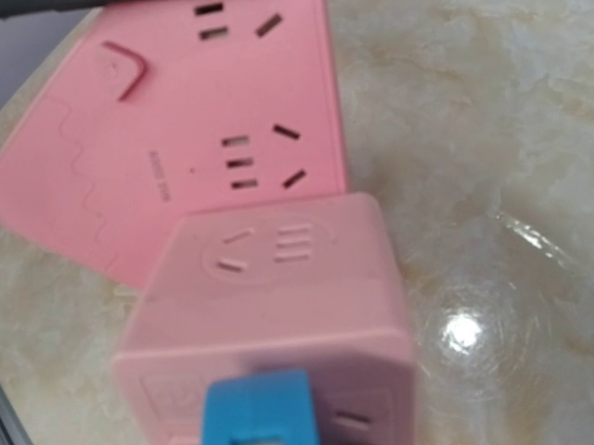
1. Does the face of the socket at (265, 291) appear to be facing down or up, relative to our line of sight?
Up.
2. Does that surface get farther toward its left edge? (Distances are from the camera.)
Yes.
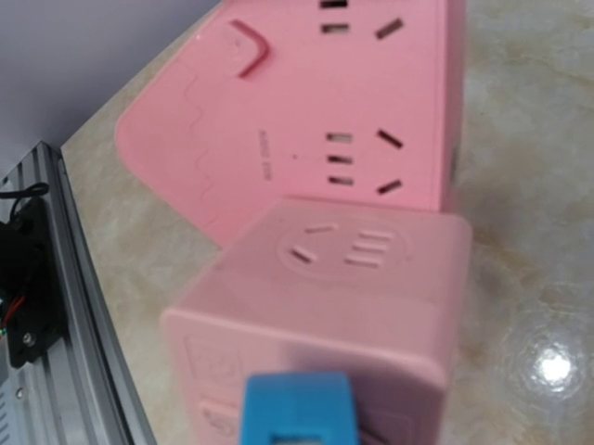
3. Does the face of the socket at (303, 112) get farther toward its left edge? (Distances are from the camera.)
Yes.
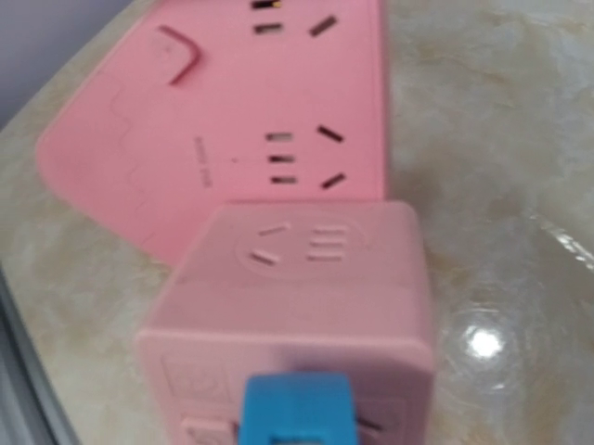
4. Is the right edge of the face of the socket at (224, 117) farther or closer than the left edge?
Closer.
